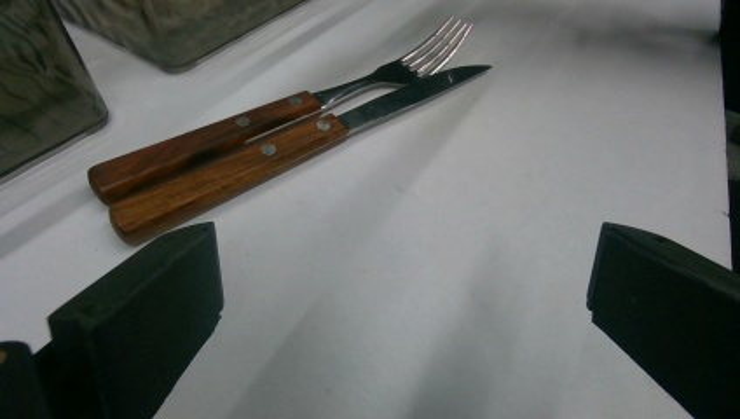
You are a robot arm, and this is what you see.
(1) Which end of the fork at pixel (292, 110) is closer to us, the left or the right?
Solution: Left.
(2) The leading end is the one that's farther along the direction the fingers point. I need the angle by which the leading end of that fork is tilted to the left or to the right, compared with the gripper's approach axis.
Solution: Right by 49 degrees.
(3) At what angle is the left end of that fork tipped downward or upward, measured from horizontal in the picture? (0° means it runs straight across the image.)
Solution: Down by 21 degrees.
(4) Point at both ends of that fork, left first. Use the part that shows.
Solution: (92, 188) and (476, 41)
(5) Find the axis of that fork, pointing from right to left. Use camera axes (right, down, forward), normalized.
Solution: (-0.73, 0.45, -0.52)
